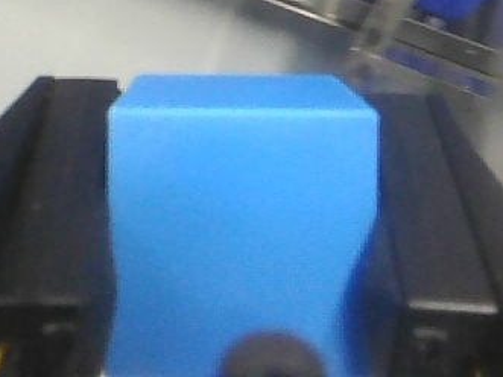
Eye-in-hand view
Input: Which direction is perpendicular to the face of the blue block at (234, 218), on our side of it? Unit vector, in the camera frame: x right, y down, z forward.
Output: [0.07, 0.36, -0.93]
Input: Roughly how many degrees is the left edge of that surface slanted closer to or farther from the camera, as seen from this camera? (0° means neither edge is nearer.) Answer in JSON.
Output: {"direction": "closer", "degrees": 3}
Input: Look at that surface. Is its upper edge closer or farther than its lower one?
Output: closer
